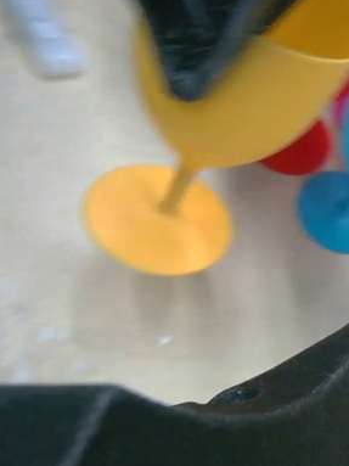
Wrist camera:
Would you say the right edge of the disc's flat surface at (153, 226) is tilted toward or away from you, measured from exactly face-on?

away

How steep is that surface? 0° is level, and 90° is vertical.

11 degrees

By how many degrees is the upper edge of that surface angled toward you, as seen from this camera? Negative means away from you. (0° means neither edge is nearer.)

-29

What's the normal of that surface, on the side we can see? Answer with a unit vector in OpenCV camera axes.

(0.26, -0.46, -0.85)

